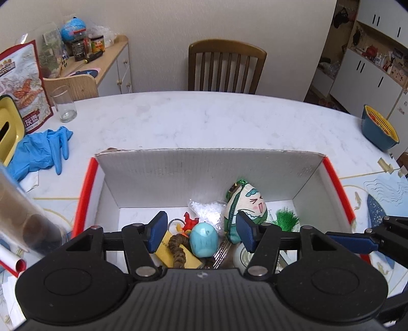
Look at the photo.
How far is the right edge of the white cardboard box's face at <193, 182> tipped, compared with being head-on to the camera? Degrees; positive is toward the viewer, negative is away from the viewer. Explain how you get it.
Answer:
Normal (right, down, forward): [0.12, 0.71, -0.69]
Result: -8
